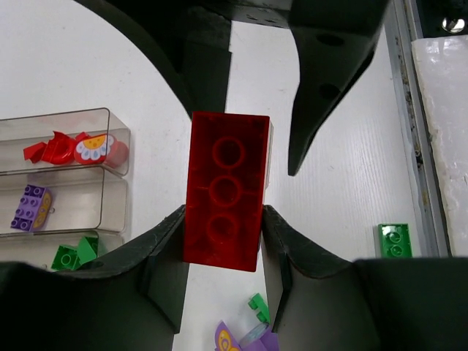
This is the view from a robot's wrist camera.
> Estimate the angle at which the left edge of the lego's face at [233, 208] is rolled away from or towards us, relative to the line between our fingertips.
Away from us by 5°.
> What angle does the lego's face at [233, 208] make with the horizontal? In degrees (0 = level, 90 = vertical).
13°.
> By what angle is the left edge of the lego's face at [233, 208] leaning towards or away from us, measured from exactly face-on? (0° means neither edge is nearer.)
Away from us by 6°.
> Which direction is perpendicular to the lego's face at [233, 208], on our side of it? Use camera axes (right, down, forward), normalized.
(-0.10, -0.05, -0.99)
